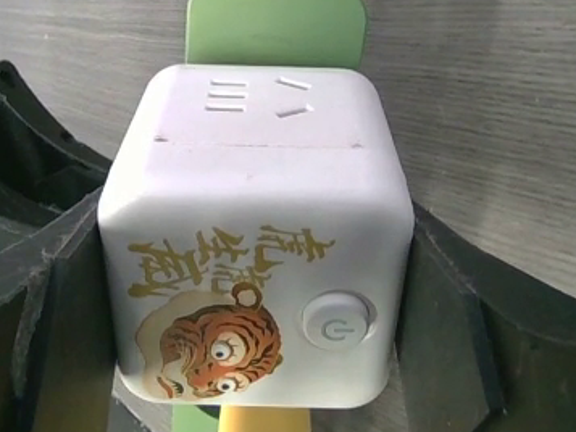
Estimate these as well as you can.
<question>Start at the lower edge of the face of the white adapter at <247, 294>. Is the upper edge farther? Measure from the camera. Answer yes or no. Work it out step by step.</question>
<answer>Normal (right, down, forward): (0.03, 0.50, -0.87)
Result: No</answer>
